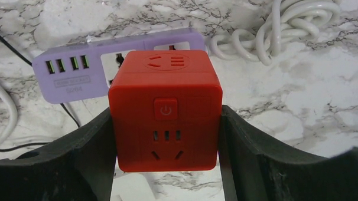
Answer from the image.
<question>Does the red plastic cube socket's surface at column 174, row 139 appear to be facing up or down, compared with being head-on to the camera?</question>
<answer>Down.</answer>
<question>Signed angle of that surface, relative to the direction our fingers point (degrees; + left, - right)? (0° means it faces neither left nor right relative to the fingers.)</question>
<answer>-4</answer>
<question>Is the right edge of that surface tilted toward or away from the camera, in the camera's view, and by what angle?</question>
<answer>3° away.</answer>
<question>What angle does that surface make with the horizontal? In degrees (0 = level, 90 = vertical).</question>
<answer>5°.</answer>
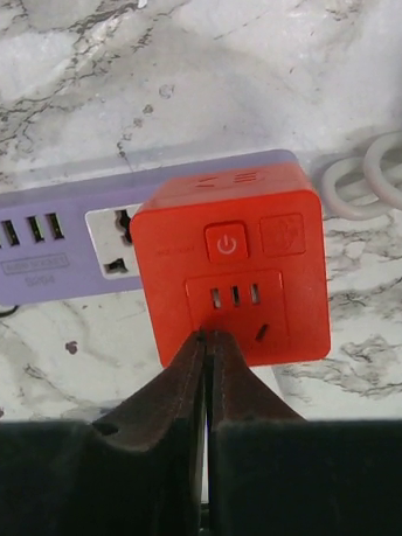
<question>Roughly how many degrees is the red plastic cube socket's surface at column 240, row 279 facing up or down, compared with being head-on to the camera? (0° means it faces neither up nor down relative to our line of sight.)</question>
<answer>21° down.</answer>
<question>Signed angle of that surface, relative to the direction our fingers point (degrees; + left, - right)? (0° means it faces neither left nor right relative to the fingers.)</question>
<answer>3</answer>
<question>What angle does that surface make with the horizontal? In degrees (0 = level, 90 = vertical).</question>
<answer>5°.</answer>
